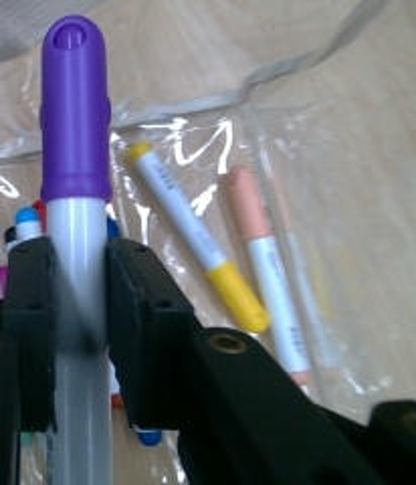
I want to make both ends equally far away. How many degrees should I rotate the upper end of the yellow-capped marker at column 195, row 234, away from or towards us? turn it 2 degrees away from us
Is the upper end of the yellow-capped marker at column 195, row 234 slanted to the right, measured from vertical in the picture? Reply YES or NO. NO
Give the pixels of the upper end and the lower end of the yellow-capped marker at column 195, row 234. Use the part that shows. column 134, row 144 and column 261, row 331
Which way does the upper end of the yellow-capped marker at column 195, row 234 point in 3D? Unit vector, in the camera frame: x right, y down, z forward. x=-0.53, y=-0.84, z=-0.07
